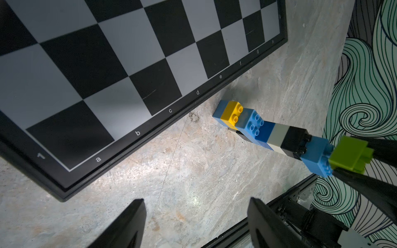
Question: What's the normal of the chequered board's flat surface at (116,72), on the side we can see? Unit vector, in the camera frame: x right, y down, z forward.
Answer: [0.54, 0.20, -0.82]

